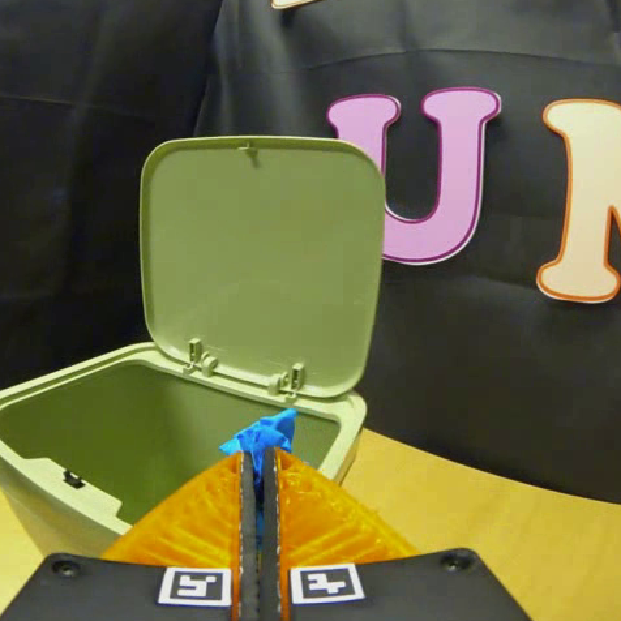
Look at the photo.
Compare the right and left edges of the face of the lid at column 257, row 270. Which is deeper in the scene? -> the left edge
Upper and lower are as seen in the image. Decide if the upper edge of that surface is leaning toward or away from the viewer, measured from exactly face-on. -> toward the viewer
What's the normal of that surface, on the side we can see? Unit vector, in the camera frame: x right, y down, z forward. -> (-0.36, 0.25, -0.90)
